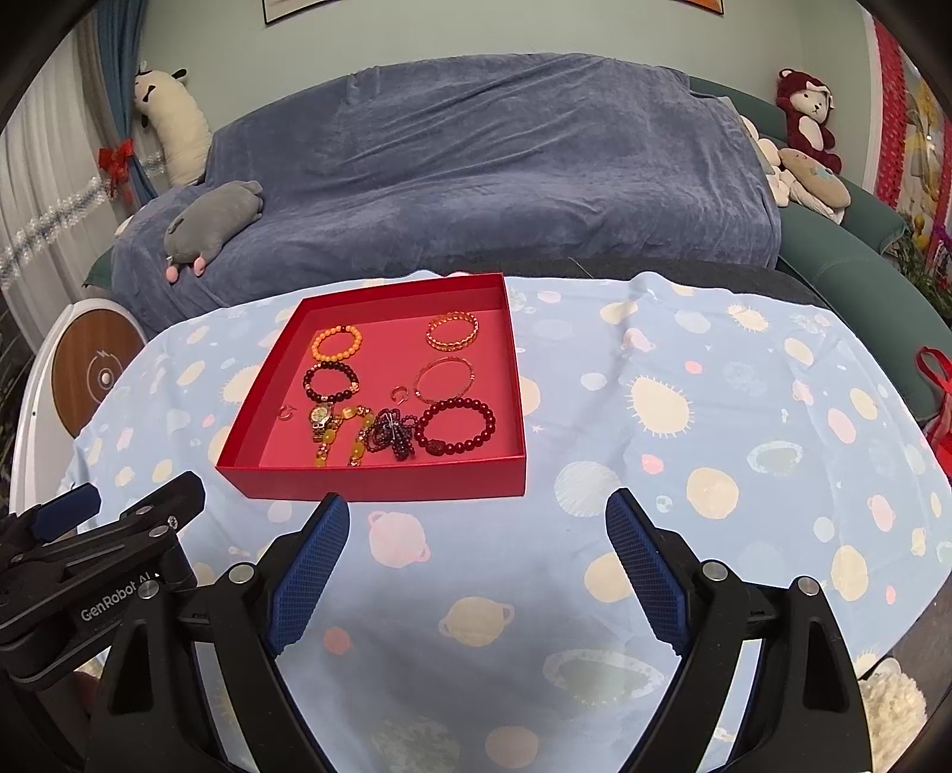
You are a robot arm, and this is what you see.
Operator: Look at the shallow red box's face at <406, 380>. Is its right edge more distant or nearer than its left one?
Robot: Nearer
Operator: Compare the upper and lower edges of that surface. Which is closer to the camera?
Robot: Lower
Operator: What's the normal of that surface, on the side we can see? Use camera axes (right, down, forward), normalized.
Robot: x=-0.10, y=-0.70, z=-0.70
